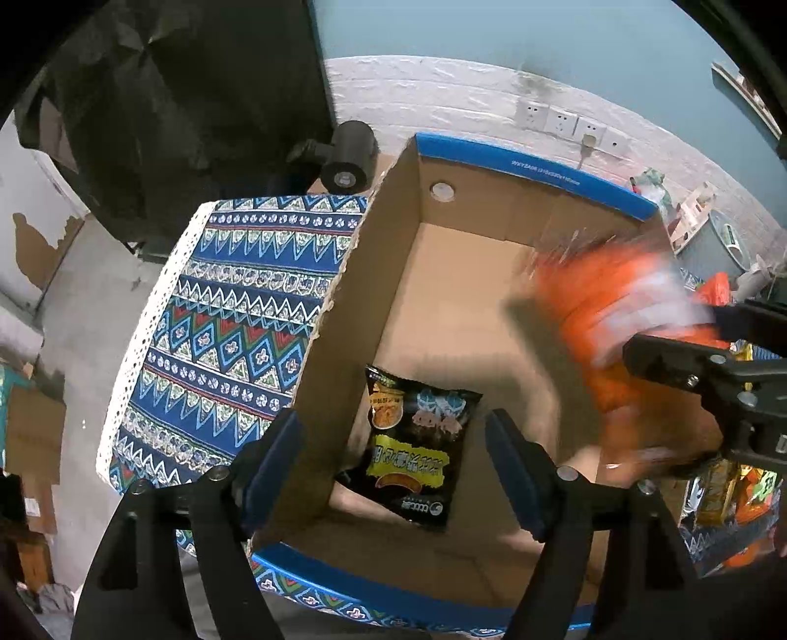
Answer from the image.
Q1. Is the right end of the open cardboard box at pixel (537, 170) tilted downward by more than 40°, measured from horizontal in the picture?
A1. Nope.

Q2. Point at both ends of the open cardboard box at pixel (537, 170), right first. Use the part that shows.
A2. (654, 217) and (414, 144)

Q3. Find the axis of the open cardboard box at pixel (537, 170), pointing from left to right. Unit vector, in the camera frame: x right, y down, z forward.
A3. x=0.95, y=0.24, z=-0.19

